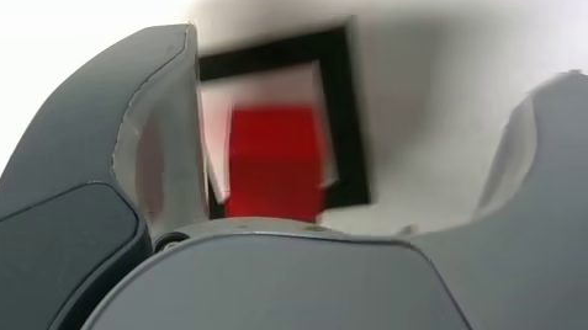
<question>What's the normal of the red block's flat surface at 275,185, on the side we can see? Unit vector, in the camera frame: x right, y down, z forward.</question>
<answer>(0.02, 0.43, -0.90)</answer>
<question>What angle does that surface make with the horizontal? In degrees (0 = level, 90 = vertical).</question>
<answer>14°</answer>
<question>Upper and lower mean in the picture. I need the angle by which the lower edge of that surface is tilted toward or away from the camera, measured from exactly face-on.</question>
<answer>away by 28°</answer>
